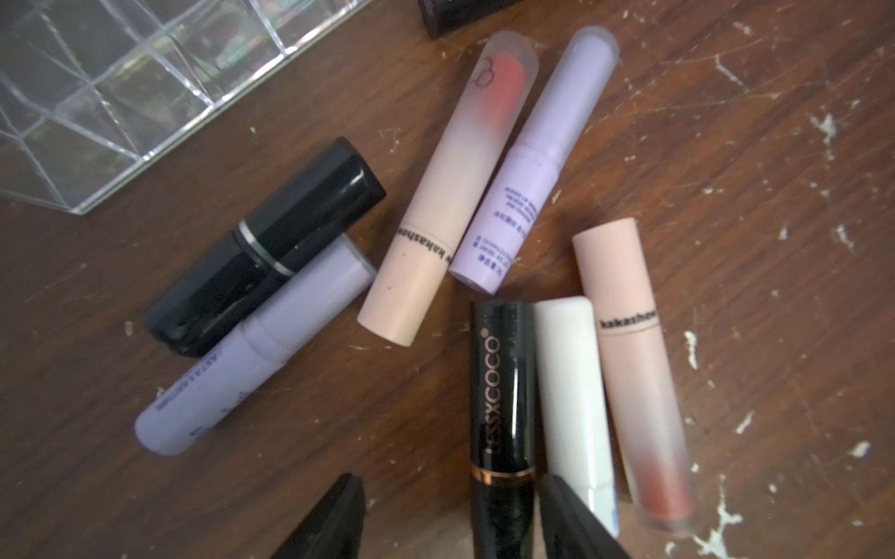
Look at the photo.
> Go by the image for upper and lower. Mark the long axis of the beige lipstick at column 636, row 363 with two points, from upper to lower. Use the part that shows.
column 606, row 223 and column 670, row 535
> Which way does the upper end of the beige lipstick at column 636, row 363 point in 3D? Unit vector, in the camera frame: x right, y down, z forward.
(-0.24, -0.97, 0.02)
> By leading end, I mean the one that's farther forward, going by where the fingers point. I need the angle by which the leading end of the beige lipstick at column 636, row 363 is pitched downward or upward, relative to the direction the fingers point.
Up by 66°
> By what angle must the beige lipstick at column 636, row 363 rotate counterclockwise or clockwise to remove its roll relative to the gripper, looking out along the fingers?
Turn it CW by 15°
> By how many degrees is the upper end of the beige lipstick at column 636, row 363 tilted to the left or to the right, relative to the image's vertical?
Left by 12°
